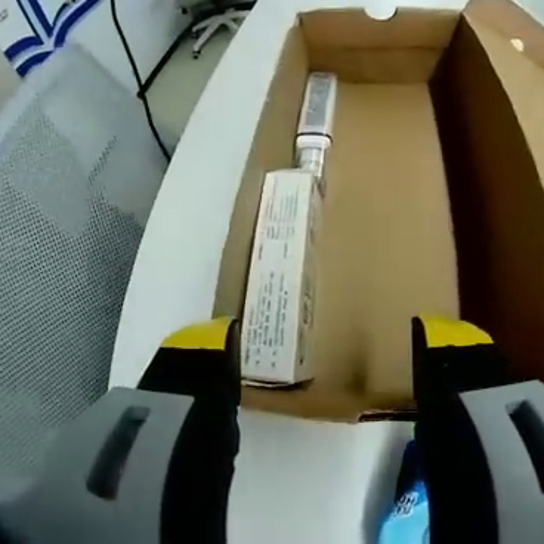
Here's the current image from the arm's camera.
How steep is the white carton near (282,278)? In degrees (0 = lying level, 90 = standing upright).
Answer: 2°
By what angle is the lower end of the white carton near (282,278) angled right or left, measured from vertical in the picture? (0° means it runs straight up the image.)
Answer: left by 6°
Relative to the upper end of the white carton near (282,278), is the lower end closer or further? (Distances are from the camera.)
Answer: closer
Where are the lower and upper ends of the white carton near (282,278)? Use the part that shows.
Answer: (272,386) and (295,169)
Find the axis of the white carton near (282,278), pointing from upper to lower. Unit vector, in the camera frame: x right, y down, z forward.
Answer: x=-0.12, y=0.96, z=-0.25
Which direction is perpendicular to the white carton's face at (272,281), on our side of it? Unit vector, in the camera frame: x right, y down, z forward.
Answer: x=-0.20, y=-0.29, z=-0.93
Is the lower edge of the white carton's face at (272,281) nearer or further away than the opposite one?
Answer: nearer
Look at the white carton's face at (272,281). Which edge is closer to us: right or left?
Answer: right
